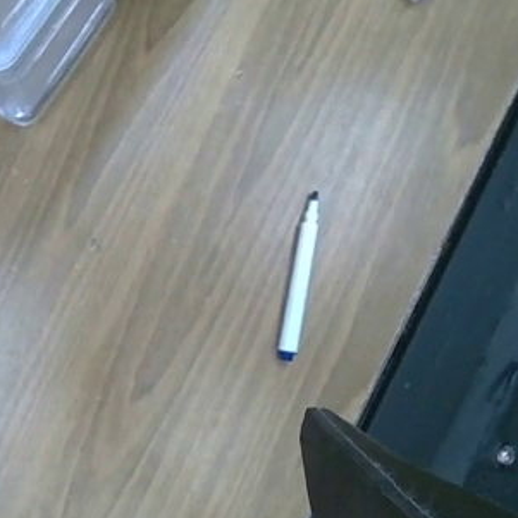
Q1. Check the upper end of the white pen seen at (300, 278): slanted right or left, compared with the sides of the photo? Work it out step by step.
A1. Ends: upper (315, 193); lower (286, 361)
Result: Right

